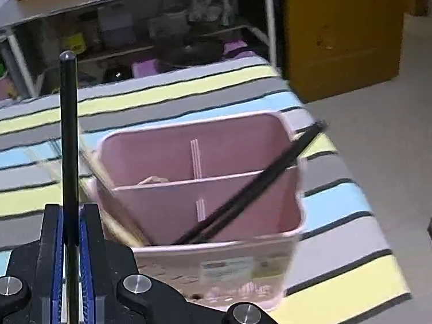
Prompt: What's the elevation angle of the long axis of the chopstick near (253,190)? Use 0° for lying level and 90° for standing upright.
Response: 54 degrees

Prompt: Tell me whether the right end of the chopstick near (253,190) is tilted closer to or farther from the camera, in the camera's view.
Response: closer

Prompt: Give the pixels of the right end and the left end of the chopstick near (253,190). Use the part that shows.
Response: (323,122) and (177,251)

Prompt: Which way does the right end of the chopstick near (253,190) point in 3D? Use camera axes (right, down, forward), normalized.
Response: (0.54, -0.57, -0.62)

